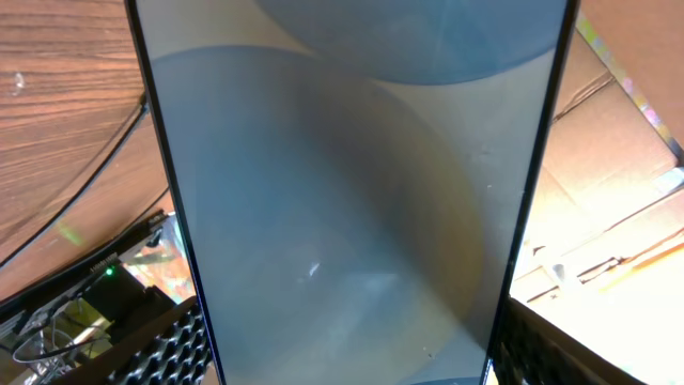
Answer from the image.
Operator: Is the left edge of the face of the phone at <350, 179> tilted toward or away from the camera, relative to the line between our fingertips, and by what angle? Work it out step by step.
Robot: Normal (right, down, forward): [-0.02, 0.40, -0.92]
Line between the fingertips: [1.00, 0.01, 0.00]
Result: away by 1 deg
